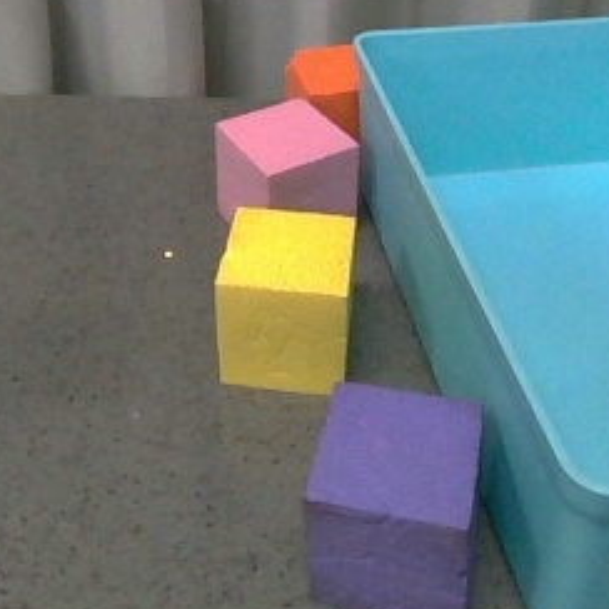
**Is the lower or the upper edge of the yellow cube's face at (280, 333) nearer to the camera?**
Upper

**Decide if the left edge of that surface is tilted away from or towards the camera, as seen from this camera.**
Away

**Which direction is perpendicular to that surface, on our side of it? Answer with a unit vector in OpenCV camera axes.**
(-0.14, 0.66, -0.74)

